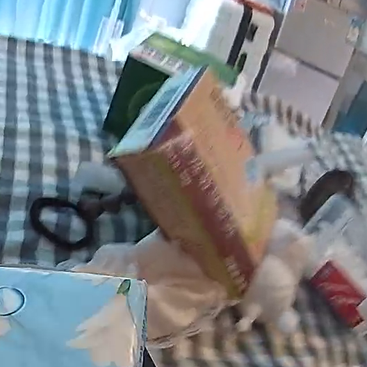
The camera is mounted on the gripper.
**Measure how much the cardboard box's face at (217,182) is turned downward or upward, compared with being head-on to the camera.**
Up by 8 degrees.

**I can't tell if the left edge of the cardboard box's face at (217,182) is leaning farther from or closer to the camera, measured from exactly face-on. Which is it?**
Closer.

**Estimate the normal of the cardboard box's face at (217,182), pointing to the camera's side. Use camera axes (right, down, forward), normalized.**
x=0.79, y=-0.08, z=-0.61

